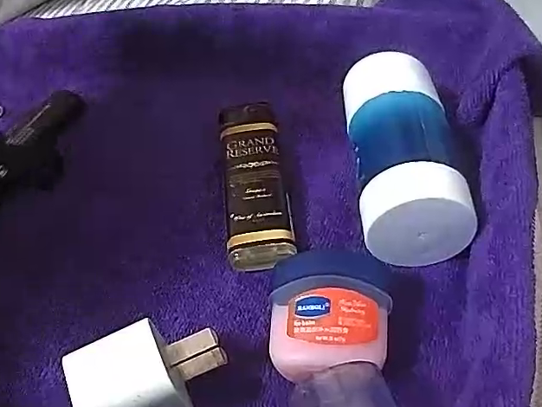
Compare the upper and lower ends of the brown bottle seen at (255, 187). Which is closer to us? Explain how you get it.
Ends: lower (263, 271); upper (248, 104)
Axis, upper to lower (right, down, forward): x=0.08, y=0.75, z=-0.66
Result: Lower.
